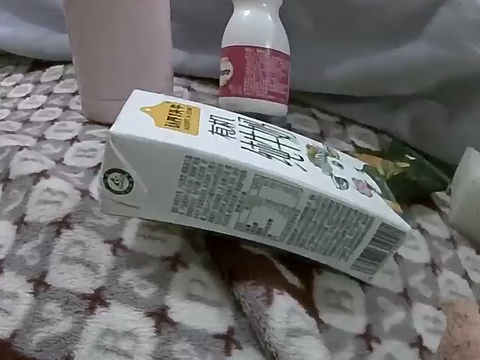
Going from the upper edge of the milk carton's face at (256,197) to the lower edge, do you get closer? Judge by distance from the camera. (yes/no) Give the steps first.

Normal (right, down, forward): [0.07, 0.43, -0.90]
Result: no

